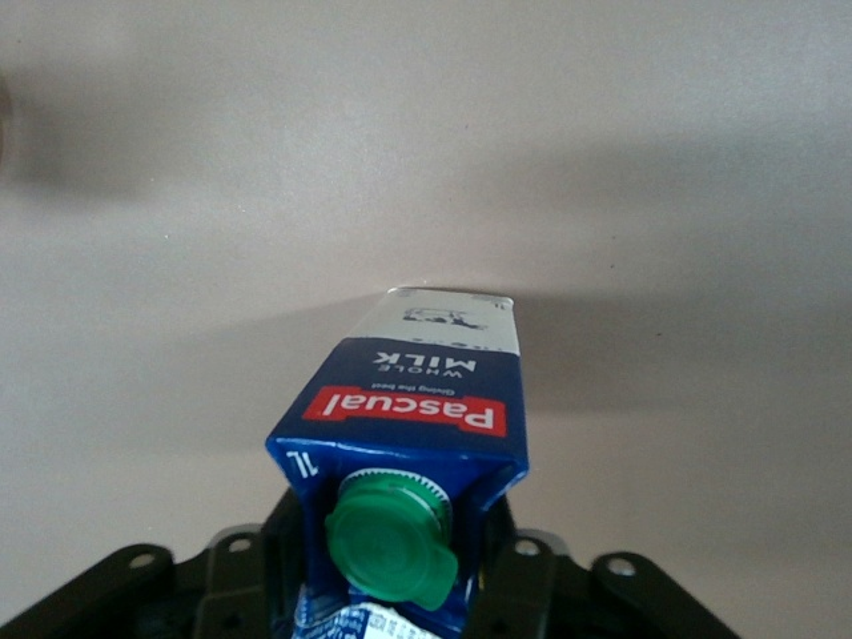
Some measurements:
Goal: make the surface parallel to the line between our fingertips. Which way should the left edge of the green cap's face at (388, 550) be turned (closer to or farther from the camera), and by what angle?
turn it closer to the camera by 12 deg
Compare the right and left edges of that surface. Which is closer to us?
the right edge
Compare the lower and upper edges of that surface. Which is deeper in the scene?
the lower edge
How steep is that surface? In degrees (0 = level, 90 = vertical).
8 deg
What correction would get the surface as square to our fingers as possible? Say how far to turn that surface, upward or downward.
turn it upward by 8 deg
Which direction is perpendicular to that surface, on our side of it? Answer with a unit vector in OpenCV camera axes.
[-0.21, 0.22, -0.95]
